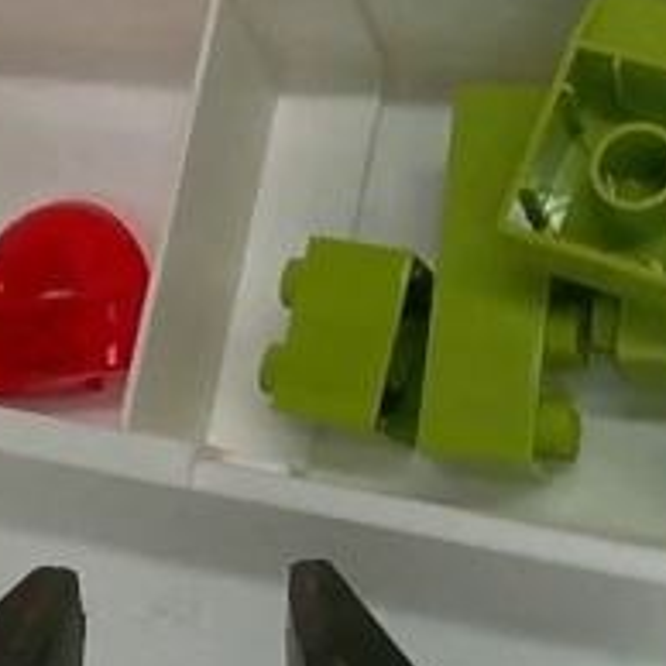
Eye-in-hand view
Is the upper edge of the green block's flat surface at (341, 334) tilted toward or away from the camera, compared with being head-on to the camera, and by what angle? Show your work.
Normal (right, down, forward): x=-0.28, y=-0.21, z=-0.94
Result: away from the camera by 12°
